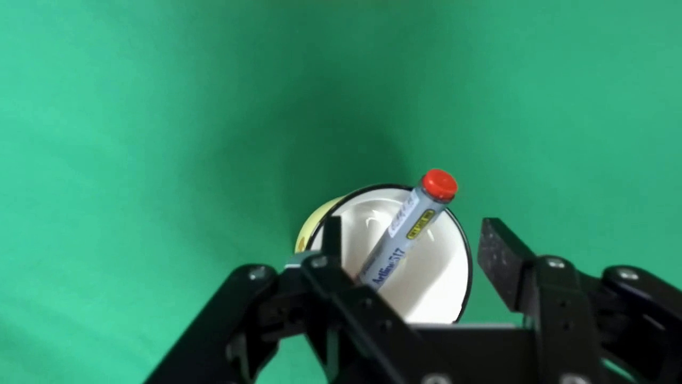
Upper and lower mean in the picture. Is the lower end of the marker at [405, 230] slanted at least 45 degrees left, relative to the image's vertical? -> No
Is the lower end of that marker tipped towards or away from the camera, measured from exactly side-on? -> Away from the camera
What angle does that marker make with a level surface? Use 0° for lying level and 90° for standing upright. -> 36 degrees
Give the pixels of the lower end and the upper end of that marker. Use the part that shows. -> [363, 286] and [447, 173]
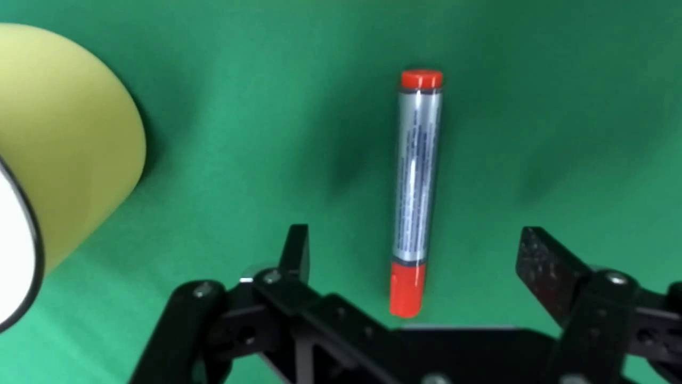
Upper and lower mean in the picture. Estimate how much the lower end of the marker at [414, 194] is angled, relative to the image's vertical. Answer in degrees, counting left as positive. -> 4
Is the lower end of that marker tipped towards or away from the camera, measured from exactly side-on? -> Away from the camera
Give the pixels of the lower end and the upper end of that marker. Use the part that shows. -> [405, 317] and [424, 69]
